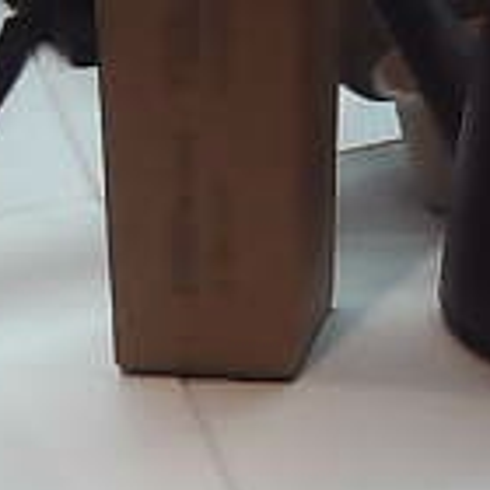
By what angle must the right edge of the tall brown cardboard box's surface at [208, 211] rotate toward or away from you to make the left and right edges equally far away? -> turn it away from me by 15°
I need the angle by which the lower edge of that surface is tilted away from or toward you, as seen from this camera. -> away from me by 19°
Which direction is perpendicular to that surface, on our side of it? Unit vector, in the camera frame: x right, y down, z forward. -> x=-0.22, y=0.33, z=-0.92
